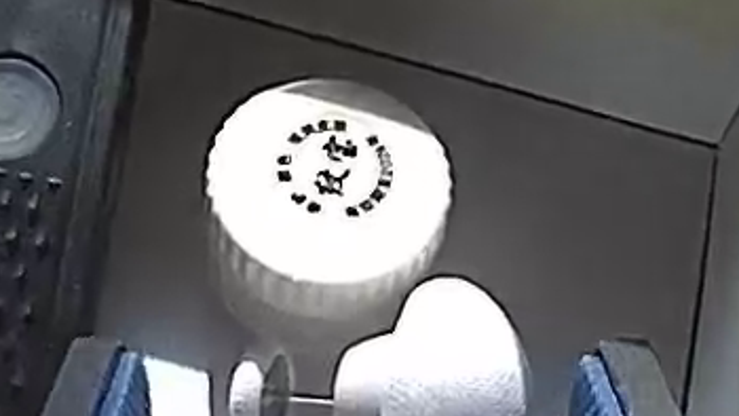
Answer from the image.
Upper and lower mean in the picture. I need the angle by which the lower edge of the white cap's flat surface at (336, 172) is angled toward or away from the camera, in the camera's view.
Toward the camera by 31 deg.

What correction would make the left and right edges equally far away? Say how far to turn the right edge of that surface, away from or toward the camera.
Turn it toward the camera by 4 deg.

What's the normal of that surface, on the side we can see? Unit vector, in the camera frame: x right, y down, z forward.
(0.09, -0.49, -0.87)

